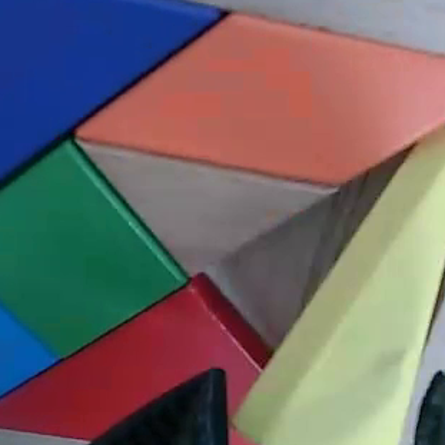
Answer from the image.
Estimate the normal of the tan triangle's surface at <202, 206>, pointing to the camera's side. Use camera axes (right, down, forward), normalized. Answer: [-0.07, 0.52, -0.85]
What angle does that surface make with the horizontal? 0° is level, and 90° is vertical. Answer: 3°.
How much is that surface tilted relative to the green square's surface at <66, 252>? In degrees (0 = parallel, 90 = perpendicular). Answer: 3°.
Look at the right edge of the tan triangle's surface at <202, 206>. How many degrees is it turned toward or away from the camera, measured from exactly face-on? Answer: Toward the camera by 7°.
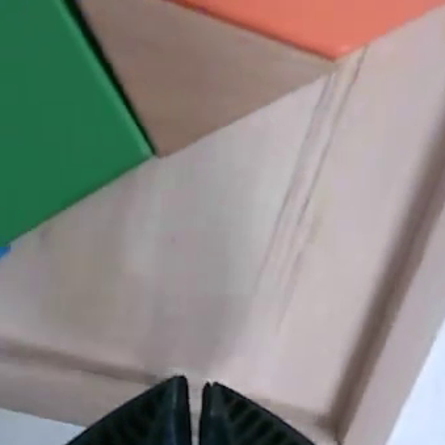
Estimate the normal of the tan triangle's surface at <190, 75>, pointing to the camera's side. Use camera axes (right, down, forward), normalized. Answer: [-0.02, 0.37, -0.93]
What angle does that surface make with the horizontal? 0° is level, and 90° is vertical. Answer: 7°.
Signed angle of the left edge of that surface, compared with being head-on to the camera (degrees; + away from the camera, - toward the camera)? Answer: 4
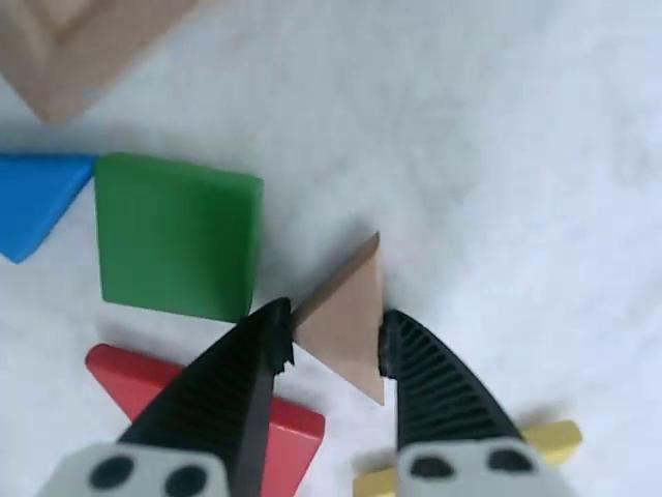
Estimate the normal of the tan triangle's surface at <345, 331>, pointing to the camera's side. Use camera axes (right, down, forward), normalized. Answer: [-0.10, 0.42, -0.90]
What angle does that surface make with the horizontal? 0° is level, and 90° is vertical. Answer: 6°.
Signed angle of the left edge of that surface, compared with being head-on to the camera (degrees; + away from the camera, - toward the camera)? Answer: 5
